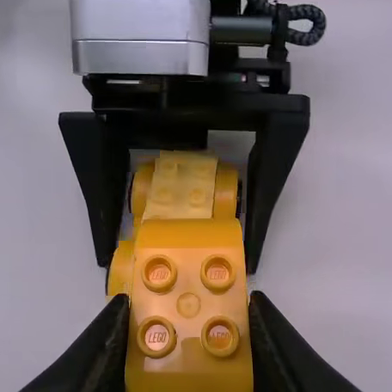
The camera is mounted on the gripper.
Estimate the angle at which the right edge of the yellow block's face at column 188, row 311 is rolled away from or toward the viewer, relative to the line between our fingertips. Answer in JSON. {"direction": "toward", "degrees": 2}
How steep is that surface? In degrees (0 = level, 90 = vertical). 7°
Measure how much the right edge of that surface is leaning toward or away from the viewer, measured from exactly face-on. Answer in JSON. {"direction": "toward", "degrees": 3}
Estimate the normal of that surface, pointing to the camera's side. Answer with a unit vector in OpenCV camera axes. x=-0.04, y=-0.44, z=-0.90
